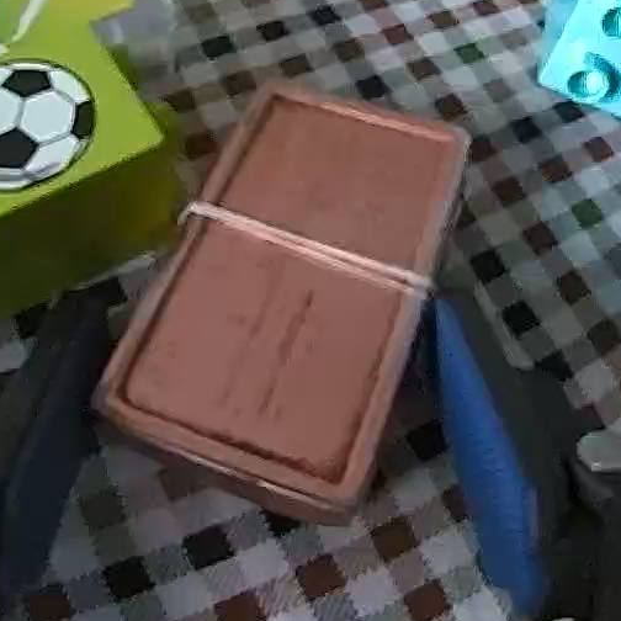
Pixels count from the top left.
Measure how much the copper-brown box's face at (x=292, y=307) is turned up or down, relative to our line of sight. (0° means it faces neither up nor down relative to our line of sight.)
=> 27 degrees up
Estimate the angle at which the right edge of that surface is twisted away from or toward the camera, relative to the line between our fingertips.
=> 1 degree toward the camera
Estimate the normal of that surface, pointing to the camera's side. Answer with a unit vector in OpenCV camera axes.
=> (0.04, -0.44, -0.90)
